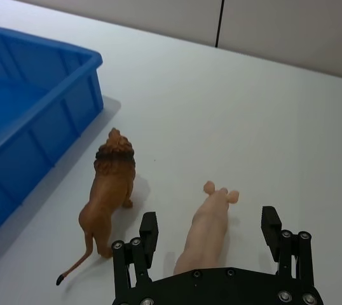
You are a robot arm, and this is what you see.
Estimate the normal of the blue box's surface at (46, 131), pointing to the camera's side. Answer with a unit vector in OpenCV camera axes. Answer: x=0.94, y=0.32, z=-0.14
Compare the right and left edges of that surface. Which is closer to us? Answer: The left edge.
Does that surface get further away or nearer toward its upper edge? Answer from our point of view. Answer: Nearer.
